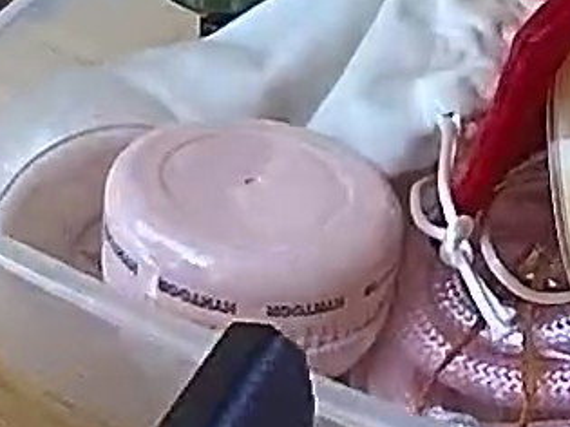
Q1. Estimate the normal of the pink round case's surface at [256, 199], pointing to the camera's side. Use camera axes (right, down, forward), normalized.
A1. (0.09, -0.81, -0.58)

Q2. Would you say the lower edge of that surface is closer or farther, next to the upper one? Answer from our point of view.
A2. closer

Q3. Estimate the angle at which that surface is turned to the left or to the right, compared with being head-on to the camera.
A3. 8° right

